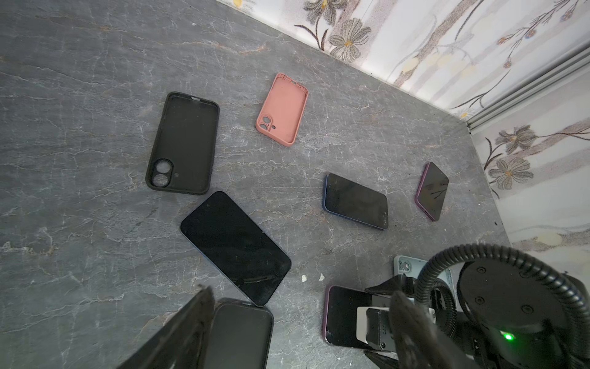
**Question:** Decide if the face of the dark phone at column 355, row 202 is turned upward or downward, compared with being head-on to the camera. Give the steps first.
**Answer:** Normal (right, down, forward): x=0.40, y=-0.34, z=-0.85
Result: up

